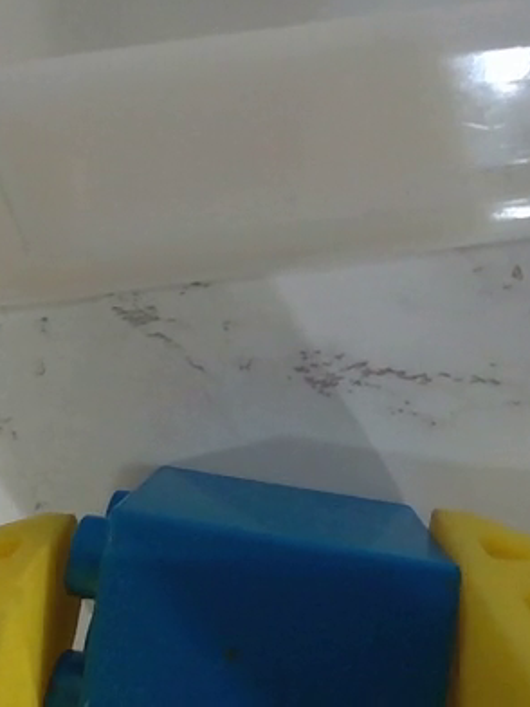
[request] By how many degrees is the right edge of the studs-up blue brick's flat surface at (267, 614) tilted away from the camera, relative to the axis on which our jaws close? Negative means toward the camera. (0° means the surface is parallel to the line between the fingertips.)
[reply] -3
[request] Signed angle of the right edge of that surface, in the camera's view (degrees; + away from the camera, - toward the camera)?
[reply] -1
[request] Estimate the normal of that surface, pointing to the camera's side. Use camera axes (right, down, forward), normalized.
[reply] (-0.02, -0.01, -1.00)
